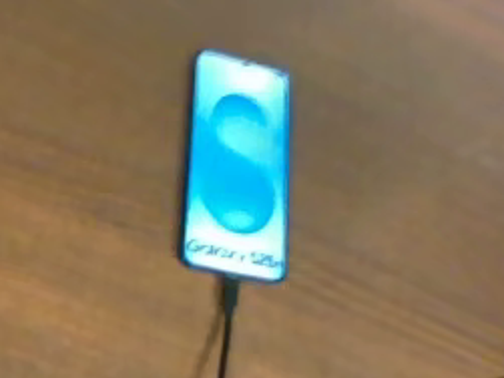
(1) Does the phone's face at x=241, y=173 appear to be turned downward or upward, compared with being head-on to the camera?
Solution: Up
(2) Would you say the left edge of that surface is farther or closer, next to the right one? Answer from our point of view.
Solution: Closer
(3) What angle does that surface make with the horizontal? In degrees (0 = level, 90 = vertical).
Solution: 1°
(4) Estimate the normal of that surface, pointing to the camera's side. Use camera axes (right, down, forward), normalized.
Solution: (0.54, -0.29, -0.79)
